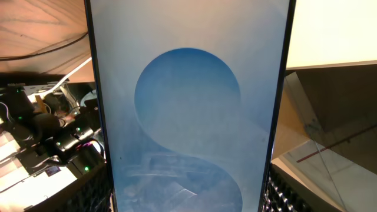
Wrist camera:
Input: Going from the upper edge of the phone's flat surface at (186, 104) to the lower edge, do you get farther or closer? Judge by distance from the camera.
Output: farther
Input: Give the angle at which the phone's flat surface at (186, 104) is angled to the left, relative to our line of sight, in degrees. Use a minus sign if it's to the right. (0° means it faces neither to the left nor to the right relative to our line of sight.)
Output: 0
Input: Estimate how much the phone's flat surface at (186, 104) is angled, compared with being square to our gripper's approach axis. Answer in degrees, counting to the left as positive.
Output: -1
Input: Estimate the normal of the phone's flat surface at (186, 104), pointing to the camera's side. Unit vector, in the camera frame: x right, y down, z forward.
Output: (0.00, 0.27, -0.96)
